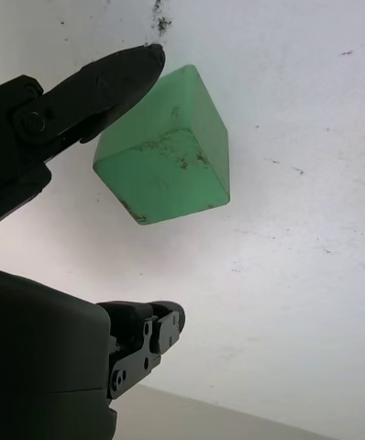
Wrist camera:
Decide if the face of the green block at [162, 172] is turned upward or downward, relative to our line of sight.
Down
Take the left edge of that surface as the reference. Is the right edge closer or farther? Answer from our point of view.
Closer
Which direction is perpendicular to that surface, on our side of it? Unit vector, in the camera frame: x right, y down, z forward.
[-0.08, 0.77, -0.63]
